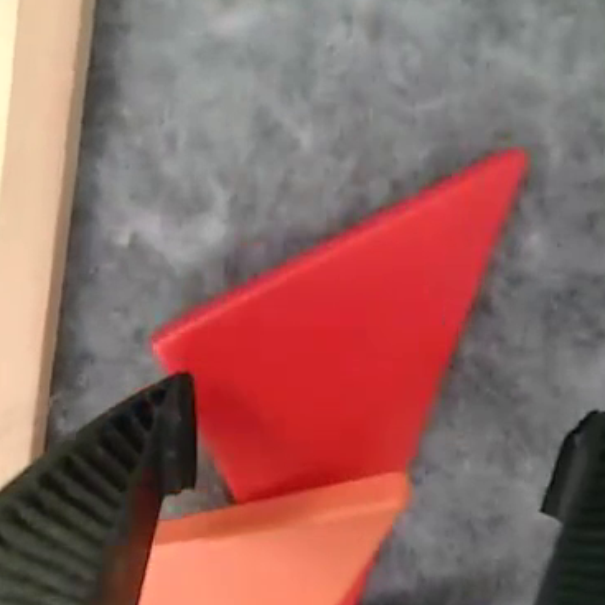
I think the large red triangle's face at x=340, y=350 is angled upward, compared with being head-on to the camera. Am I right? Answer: no
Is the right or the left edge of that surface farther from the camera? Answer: the right edge
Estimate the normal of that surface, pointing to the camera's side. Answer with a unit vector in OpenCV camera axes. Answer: x=0.09, y=0.24, z=-0.97
